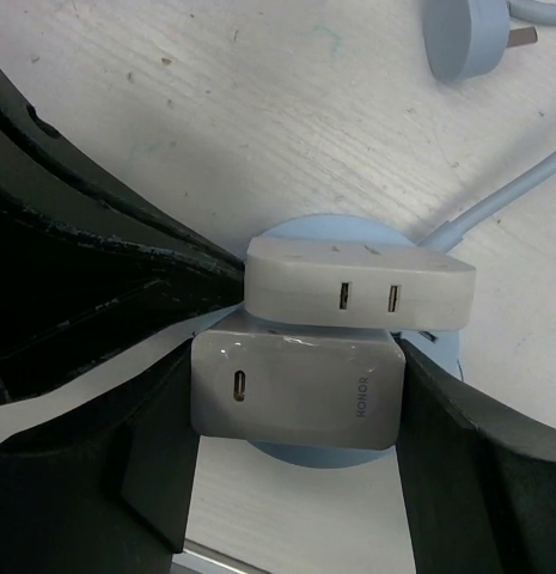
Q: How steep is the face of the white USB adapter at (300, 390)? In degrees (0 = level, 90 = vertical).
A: 10 degrees.
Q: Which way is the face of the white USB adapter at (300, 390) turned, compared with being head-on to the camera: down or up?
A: Down.
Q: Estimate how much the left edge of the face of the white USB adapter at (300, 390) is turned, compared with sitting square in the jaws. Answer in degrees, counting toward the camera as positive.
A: -4
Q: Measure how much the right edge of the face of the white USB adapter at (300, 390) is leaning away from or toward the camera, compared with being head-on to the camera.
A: 5 degrees toward the camera.
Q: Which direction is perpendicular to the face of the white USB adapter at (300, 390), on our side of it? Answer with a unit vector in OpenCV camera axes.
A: (-0.13, 0.11, -0.99)
